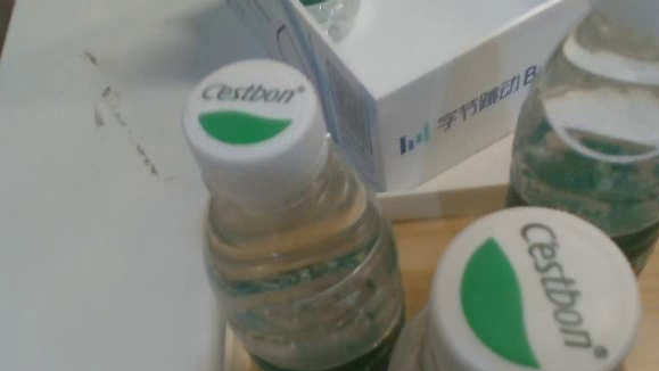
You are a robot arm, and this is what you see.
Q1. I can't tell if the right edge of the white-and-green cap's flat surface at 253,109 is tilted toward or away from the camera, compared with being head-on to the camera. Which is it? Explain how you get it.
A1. Normal (right, down, forward): x=-0.11, y=-0.59, z=-0.80
Result: toward

